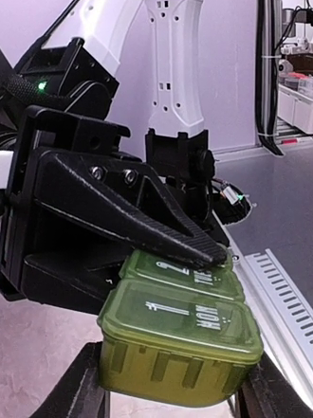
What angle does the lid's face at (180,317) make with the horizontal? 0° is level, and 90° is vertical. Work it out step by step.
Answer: Normal (right, down, forward): [0.20, -0.94, -0.27]
Up: [-0.09, -0.83, -0.55]
Result: 24 degrees.
